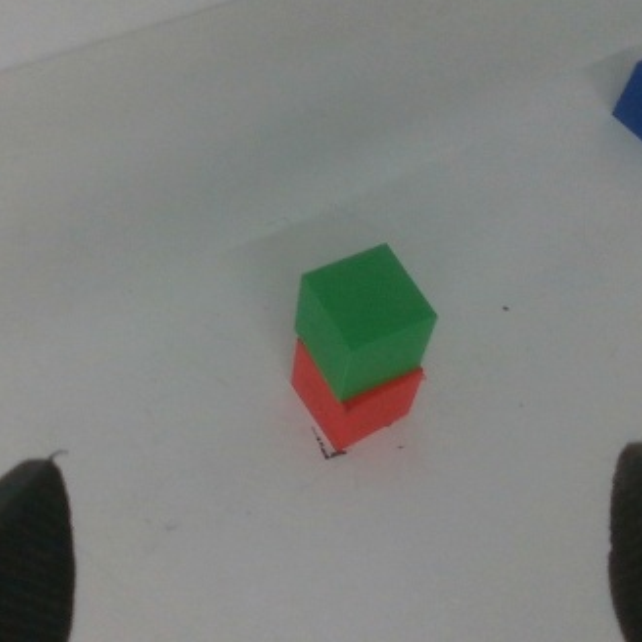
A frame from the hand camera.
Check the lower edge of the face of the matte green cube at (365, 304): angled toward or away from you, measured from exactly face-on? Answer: Toward me
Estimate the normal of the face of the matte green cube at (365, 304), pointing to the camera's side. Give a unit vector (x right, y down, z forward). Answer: (0.06, -0.53, -0.85)
